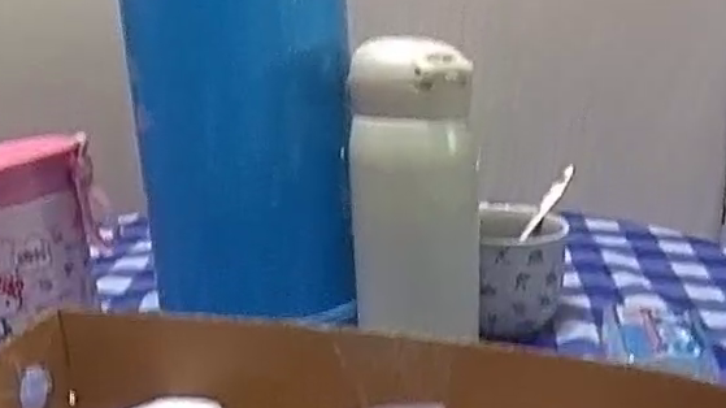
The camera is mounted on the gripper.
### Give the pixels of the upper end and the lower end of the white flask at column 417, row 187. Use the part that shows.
column 414, row 36 and column 417, row 339

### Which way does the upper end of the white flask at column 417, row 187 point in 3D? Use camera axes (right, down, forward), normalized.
[-0.02, -0.96, -0.27]

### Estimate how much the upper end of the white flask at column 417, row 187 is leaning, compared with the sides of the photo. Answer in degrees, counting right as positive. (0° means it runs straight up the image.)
-1

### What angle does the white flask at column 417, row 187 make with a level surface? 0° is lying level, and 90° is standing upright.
88 degrees

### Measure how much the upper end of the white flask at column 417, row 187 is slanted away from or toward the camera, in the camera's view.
toward by 15 degrees

